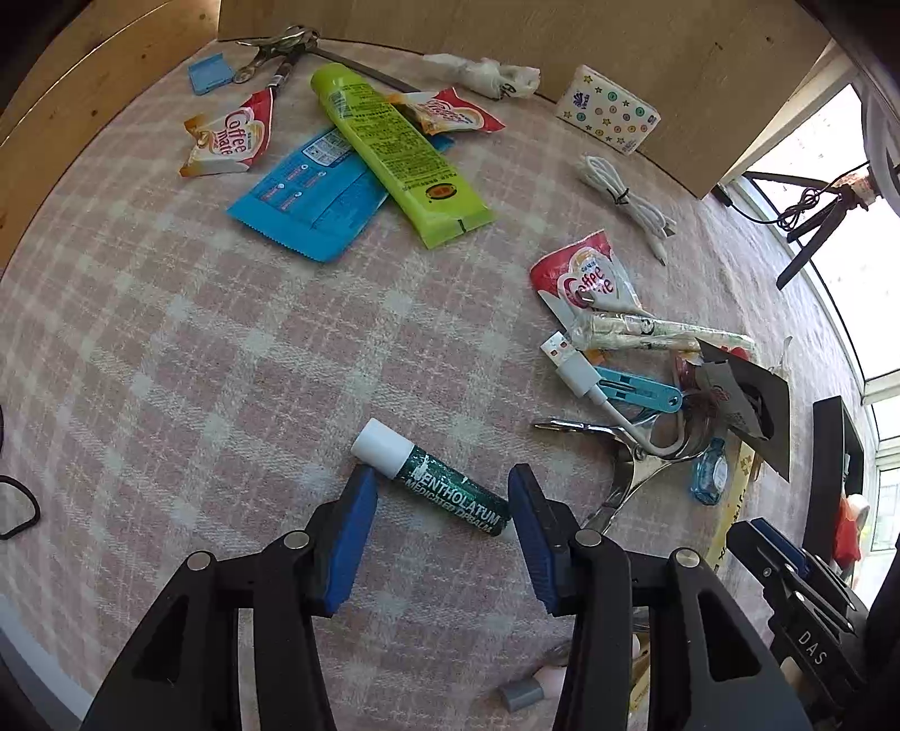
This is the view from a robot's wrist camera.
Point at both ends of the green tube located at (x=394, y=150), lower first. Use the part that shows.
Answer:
(x=469, y=236) and (x=314, y=73)
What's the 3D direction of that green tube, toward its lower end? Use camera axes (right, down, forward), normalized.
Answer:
x=0.59, y=0.80, z=0.05
